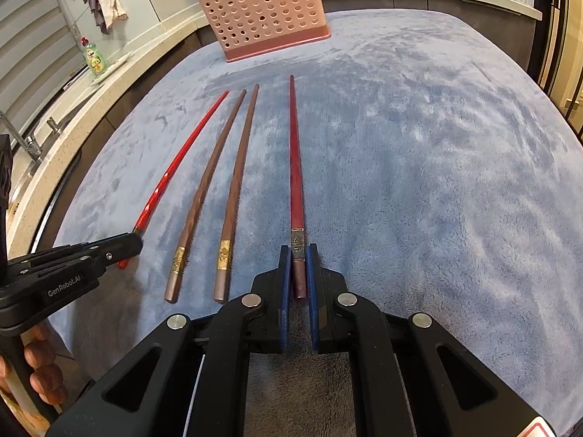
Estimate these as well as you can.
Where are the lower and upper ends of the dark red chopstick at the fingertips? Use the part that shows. x=300, y=299 and x=292, y=75
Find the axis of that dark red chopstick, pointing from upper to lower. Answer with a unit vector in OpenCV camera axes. x=0.02, y=0.83, z=-0.55
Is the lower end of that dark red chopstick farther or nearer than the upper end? Nearer.
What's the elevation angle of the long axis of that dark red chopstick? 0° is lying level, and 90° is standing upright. 3°.
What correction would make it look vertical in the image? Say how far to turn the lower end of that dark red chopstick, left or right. Turn it 2° left.
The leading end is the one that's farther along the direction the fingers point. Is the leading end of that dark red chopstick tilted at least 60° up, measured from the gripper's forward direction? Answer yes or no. No.
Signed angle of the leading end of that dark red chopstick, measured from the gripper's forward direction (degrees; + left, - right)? 3
